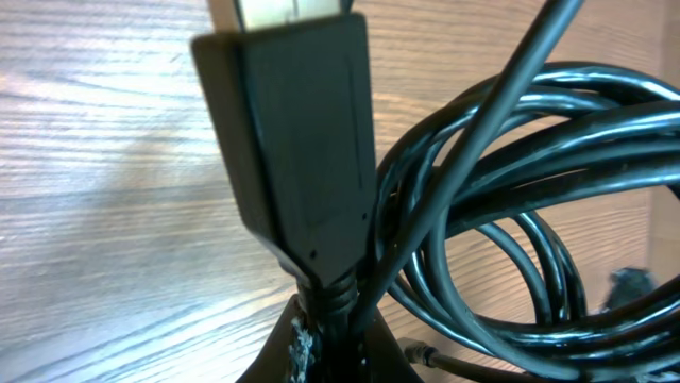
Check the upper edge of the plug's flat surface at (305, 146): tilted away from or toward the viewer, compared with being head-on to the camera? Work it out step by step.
Normal (right, down, forward): x=0.67, y=0.25, z=-0.70
Result: toward
